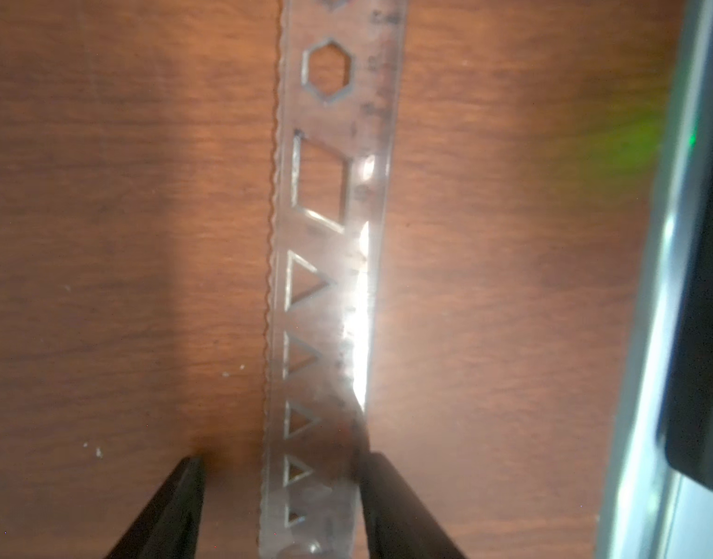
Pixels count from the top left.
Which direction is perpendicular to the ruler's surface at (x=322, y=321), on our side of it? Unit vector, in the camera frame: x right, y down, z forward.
[0.24, 0.12, -0.96]

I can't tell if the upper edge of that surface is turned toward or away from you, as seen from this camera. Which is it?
Toward me

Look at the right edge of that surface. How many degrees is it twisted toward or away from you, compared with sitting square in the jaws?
1° away from me

